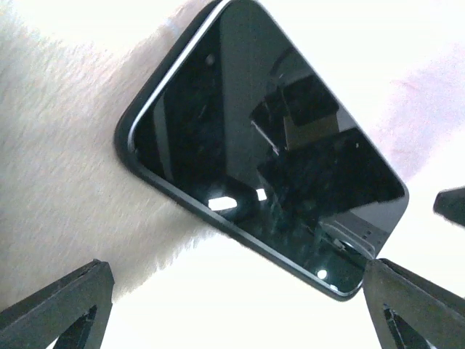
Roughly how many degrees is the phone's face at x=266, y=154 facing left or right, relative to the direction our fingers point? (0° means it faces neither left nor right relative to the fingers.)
right by 30 deg

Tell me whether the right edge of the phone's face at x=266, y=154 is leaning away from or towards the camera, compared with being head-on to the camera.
away

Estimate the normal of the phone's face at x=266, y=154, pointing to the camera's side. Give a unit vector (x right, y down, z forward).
(0.48, 0.15, -0.87)

